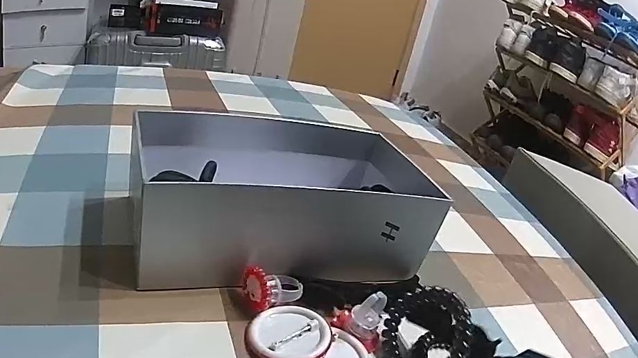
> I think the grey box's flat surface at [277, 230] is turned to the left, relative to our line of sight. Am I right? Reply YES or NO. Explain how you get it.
Normal (right, down, forward): (0.36, 0.44, -0.82)
Result: NO
